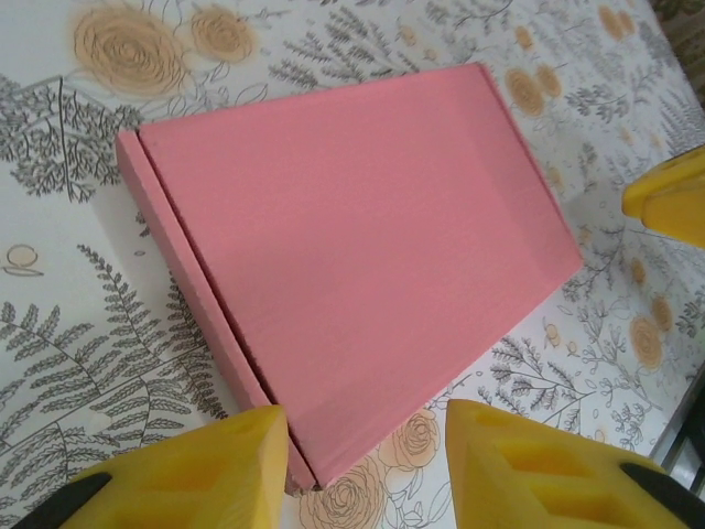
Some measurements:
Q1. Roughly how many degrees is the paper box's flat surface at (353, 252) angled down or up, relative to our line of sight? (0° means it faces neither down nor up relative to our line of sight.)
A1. 20 deg up.

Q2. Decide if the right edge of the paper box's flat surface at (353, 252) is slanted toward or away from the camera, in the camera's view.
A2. Away from the camera.

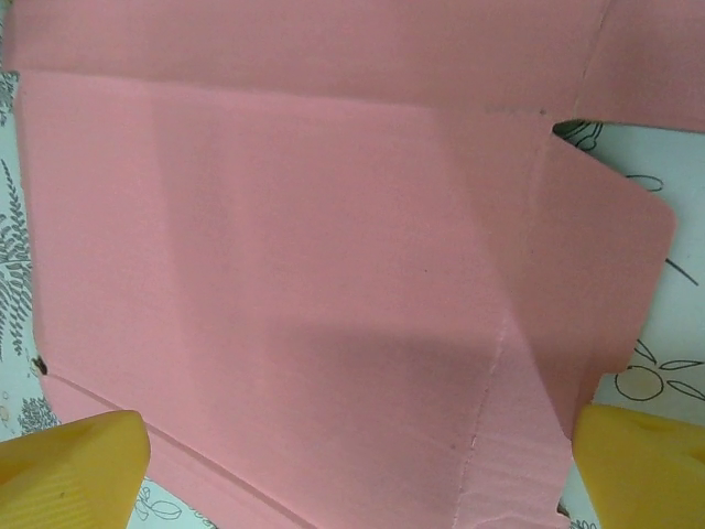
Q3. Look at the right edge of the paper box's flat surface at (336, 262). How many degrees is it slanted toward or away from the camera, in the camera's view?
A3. 30 deg toward the camera.

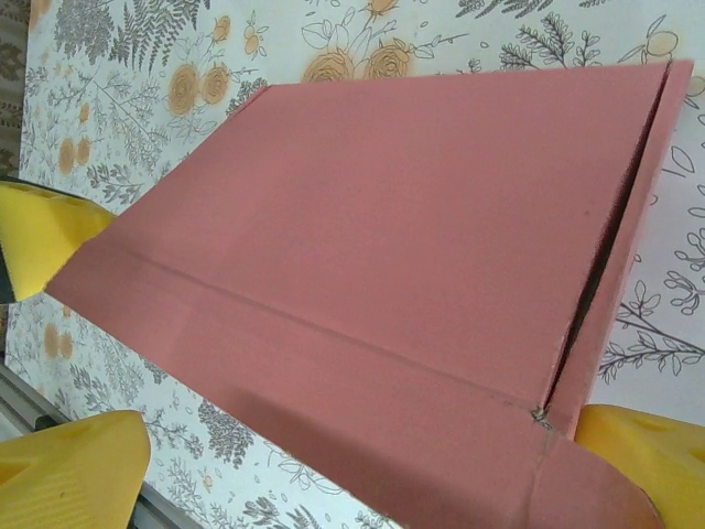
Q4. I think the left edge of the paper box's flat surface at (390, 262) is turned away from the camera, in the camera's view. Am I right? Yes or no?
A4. Yes.

